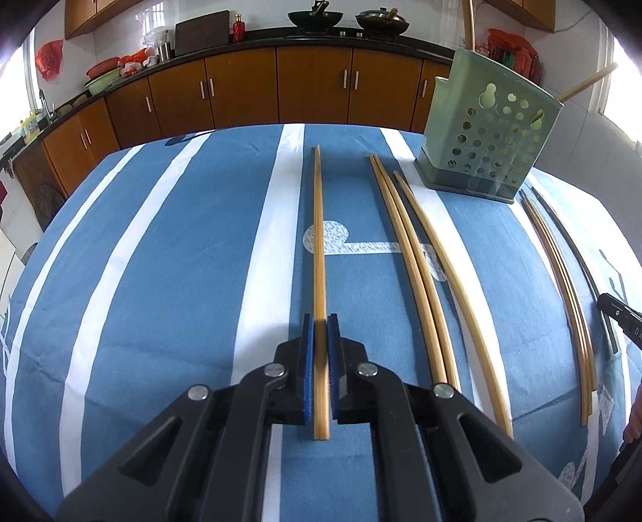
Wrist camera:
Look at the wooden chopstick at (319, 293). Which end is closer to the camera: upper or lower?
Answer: The lower end
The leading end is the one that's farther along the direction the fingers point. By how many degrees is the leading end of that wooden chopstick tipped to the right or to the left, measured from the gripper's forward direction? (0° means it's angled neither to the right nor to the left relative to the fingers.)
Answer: 1° to the left
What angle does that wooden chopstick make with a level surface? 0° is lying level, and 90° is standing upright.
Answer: 1°
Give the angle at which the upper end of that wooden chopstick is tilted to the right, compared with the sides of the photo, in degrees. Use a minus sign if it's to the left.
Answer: -1
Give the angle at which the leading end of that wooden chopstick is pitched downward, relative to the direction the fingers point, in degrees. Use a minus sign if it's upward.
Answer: -36
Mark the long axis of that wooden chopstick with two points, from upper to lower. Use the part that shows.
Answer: (317, 145) and (322, 440)
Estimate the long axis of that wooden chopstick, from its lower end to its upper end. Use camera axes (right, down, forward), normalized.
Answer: x=-0.02, y=-0.77, z=0.63
